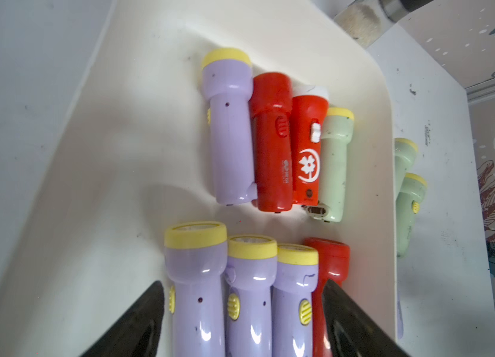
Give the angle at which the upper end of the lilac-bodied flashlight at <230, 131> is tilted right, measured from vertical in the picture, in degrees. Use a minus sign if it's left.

-2

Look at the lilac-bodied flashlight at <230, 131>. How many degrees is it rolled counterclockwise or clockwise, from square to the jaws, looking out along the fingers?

counterclockwise by 3°

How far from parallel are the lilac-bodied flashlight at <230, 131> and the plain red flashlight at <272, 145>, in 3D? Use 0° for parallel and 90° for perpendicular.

4°

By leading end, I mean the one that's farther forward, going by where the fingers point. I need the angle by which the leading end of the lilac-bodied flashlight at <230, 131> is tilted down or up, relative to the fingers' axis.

up by 62°

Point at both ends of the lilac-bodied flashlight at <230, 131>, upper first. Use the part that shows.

<226, 47> and <233, 204>

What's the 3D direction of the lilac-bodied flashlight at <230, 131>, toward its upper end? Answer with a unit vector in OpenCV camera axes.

(-0.04, -1.00, 0.00)

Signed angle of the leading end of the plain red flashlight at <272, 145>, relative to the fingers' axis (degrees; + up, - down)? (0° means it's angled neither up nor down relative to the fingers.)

59

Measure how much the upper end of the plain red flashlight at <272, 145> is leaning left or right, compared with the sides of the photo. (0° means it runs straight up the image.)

left by 3°

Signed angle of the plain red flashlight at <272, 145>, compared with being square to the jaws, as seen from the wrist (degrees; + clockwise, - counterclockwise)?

-2

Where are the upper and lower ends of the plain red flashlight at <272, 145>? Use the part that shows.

<269, 72> and <275, 212>

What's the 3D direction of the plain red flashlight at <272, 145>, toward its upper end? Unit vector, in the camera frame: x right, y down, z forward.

(-0.04, -1.00, 0.06)

